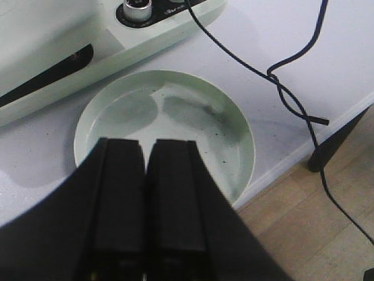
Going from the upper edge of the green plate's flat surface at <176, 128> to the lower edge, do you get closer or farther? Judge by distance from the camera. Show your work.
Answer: Normal (right, down, forward): x=0.12, y=-0.49, z=-0.86
Result: Closer
